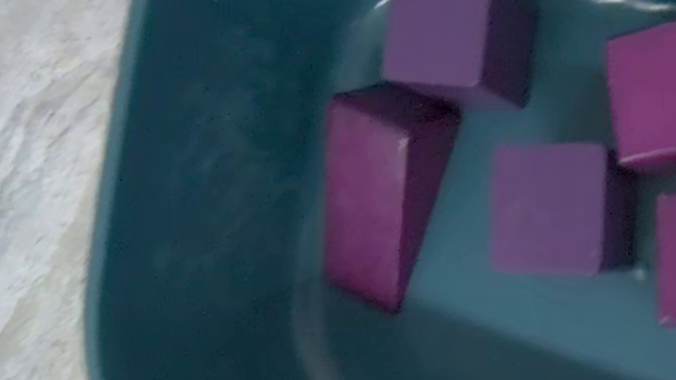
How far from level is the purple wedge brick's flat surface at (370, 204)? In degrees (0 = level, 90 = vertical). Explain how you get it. Normal (right, down, forward): (-0.67, 0.12, -0.74)
Up: (-0.63, -0.08, -0.77)
Result: 12°
